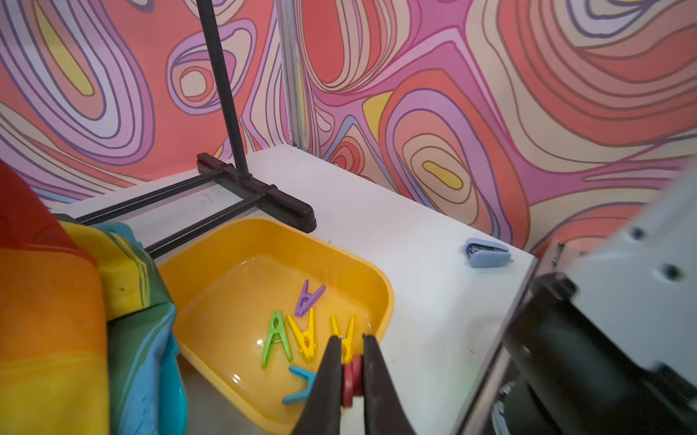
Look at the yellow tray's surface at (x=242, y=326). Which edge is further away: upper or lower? upper
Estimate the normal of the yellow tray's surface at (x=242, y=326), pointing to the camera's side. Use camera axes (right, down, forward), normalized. [0.04, -0.82, -0.58]
